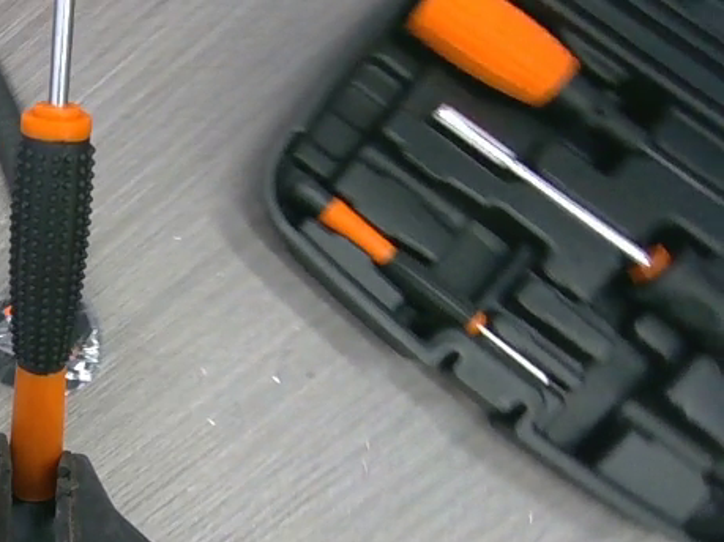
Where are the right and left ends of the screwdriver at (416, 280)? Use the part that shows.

(549, 386) and (297, 185)

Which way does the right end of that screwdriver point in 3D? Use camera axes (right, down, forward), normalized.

[0.75, 0.65, 0.15]

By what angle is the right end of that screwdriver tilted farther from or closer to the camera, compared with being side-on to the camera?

12 degrees farther

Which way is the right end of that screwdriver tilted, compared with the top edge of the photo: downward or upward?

Down

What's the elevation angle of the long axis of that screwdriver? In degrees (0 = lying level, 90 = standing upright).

1 degree

